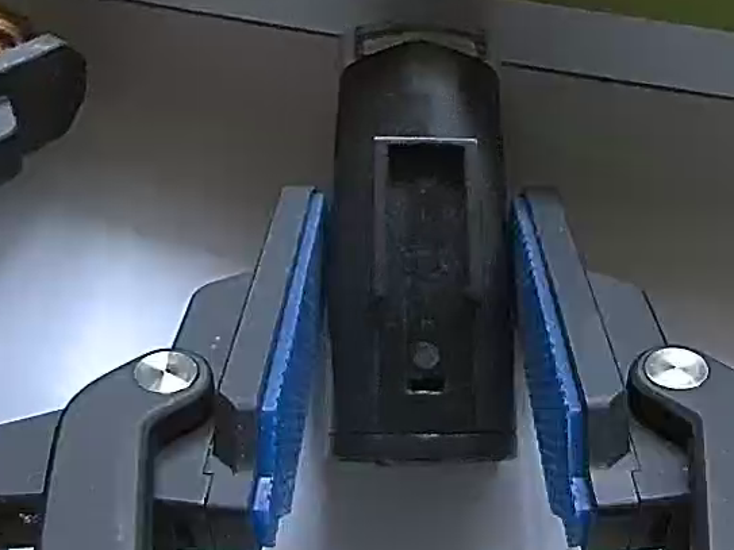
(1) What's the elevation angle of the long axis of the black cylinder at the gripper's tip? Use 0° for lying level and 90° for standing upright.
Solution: 5°
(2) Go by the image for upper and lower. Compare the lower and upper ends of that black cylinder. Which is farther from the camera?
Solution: the upper end
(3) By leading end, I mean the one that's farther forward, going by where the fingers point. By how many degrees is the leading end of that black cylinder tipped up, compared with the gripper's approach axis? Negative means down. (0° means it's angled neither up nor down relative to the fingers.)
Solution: 45
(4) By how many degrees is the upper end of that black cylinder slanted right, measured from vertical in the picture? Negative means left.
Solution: 0
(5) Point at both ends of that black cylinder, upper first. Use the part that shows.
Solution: (423, 39) and (422, 461)
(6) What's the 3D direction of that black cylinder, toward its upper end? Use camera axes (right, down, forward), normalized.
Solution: [0.03, -0.98, 0.20]
